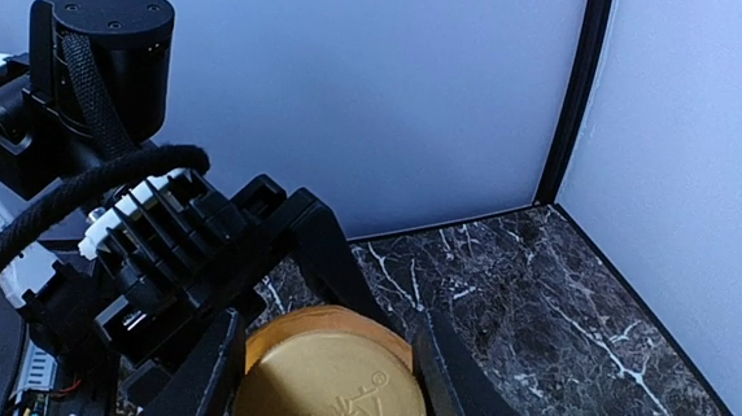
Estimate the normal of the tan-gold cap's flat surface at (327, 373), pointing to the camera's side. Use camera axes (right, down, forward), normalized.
(0.11, -0.43, -0.90)

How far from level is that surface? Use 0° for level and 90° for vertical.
24°.

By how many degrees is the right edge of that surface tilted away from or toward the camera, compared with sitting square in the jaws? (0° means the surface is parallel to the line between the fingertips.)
2° away from the camera.

